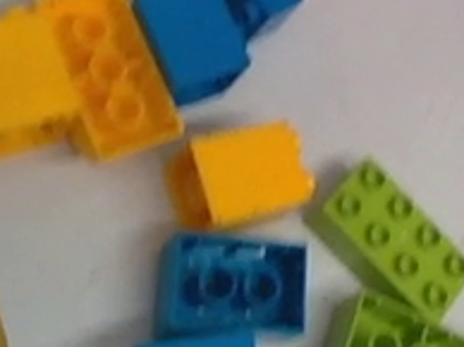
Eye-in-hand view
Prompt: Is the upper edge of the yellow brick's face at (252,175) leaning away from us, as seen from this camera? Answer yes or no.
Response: yes

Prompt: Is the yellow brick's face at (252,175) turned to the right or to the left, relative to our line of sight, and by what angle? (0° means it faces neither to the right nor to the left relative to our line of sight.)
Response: right by 21 degrees

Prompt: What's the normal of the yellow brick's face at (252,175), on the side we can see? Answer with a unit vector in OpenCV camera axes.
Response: [0.32, -0.27, -0.91]

